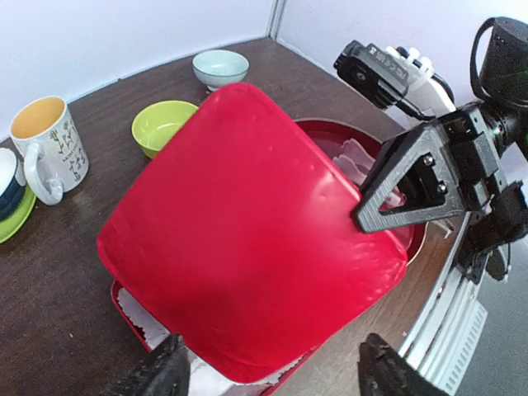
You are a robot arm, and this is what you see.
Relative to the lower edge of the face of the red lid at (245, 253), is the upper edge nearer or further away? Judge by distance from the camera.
Nearer
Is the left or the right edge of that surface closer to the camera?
The right edge
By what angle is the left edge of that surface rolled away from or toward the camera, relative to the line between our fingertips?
6 degrees away from the camera
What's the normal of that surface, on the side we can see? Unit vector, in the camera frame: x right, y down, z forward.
[-0.14, 0.19, -0.97]
